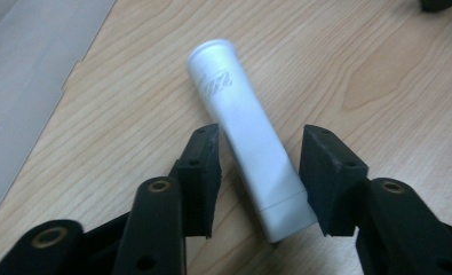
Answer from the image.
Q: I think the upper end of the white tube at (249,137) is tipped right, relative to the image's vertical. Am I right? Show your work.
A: Ends: upper (201,44); lower (298,231)
Result: No
